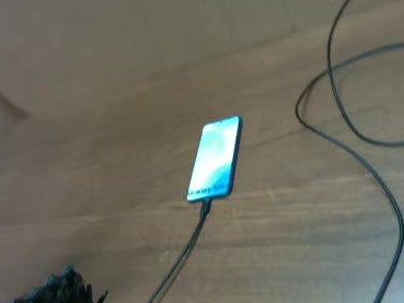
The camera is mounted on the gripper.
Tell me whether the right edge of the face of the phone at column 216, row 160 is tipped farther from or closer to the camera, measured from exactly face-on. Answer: closer
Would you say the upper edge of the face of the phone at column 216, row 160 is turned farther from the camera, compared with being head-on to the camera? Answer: yes
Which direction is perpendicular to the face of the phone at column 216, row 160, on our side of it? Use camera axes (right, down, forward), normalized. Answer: [-0.53, -0.60, -0.60]
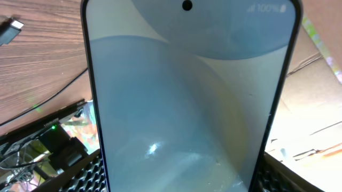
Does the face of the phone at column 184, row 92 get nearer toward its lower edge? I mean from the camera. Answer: no
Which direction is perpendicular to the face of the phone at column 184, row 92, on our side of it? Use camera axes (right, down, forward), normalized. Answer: [-0.07, 0.36, -0.93]
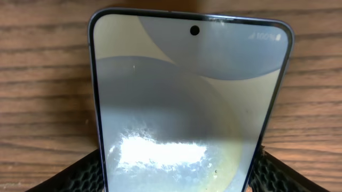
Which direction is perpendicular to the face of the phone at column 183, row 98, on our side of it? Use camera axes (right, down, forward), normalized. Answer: [0.05, 0.34, -0.94]
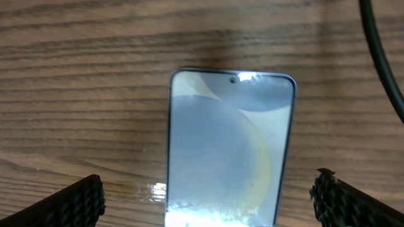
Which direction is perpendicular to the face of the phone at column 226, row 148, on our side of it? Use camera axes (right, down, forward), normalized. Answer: [-0.07, 0.22, -0.97]
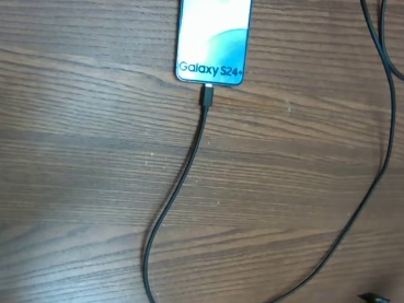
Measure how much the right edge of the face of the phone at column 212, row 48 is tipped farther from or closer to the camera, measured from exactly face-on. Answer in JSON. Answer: {"direction": "farther", "degrees": 24}
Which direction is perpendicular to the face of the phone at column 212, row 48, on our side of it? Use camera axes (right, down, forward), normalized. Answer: [0.38, 0.11, -0.92]
